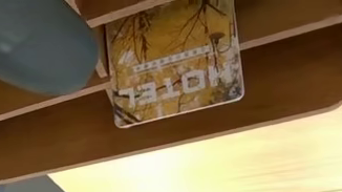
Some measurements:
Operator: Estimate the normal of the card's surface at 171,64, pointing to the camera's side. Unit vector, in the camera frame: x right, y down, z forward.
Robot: [-0.30, -0.34, -0.89]
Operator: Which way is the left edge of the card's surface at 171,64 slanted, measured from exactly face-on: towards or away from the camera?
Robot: Away from the camera.
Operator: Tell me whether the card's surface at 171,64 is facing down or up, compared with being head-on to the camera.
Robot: Up.
